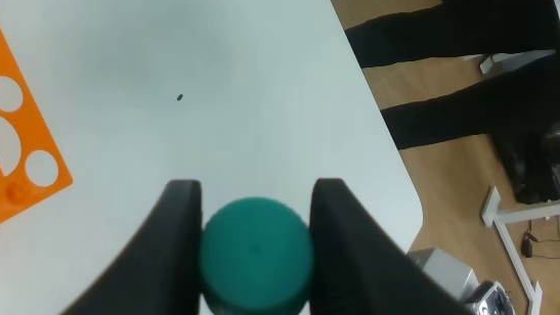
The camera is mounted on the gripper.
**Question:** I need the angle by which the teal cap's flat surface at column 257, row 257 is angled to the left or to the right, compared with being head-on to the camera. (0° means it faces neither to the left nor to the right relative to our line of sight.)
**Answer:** 4° right

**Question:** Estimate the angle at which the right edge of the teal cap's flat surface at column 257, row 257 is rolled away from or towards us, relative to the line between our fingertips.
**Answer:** 2° away

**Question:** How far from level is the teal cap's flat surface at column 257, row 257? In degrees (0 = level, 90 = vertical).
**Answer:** 49°

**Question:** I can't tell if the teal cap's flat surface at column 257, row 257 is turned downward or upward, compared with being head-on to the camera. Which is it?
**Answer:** up

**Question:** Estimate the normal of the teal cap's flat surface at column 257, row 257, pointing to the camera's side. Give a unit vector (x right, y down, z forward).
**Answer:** [0.09, -0.57, -0.82]

